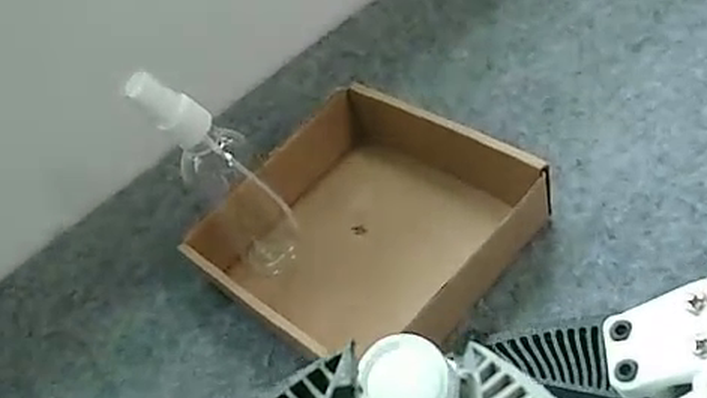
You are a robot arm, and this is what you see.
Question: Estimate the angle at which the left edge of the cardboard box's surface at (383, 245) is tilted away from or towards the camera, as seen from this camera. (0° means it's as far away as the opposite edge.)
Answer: away by 19°

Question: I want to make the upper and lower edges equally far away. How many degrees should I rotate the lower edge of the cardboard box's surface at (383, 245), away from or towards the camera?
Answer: turn it away from the camera by 37°

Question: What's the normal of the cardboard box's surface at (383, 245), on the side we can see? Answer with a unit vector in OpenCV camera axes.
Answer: x=-0.30, y=-0.63, z=-0.72

